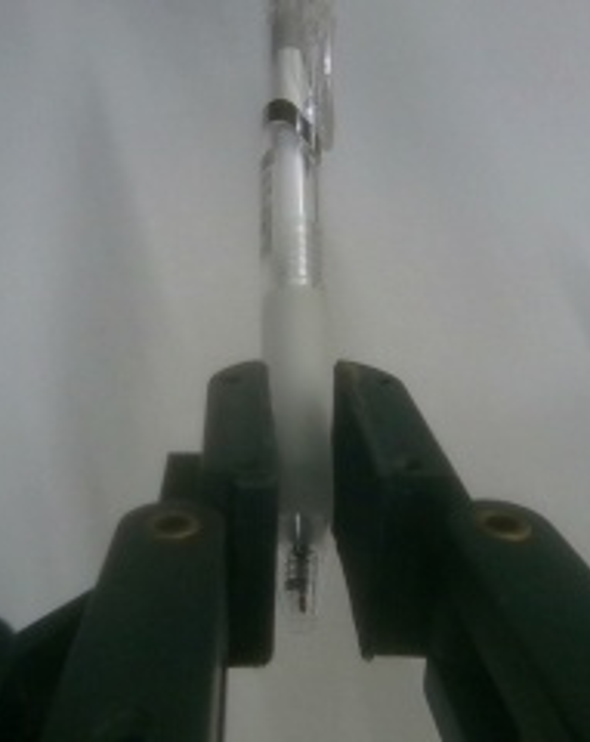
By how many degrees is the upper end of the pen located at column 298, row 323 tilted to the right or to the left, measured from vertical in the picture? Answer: left by 2°
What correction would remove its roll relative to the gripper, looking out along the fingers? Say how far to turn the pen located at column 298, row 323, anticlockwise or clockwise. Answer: 0°
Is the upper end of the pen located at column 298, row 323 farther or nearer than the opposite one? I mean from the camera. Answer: farther
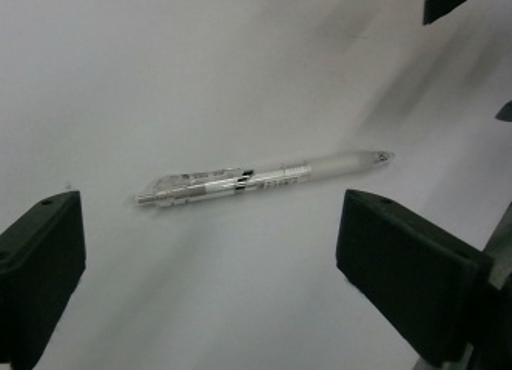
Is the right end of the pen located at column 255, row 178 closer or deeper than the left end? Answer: deeper
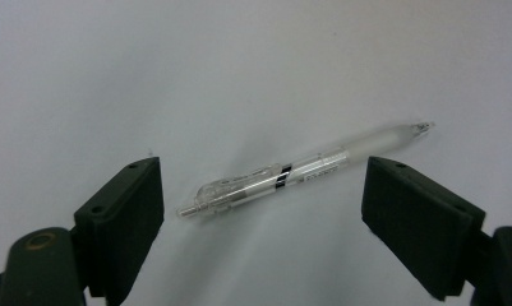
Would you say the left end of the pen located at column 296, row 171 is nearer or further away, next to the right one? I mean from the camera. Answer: nearer
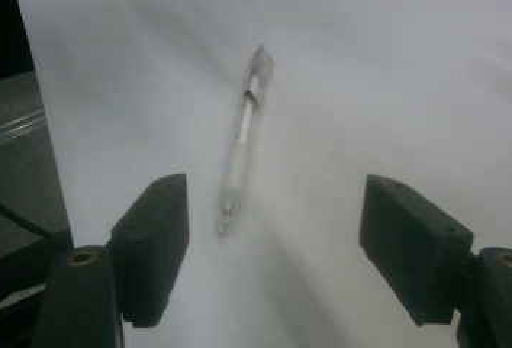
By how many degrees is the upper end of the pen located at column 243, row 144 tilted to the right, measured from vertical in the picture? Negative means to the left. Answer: 13
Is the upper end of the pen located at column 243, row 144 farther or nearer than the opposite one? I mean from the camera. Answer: farther
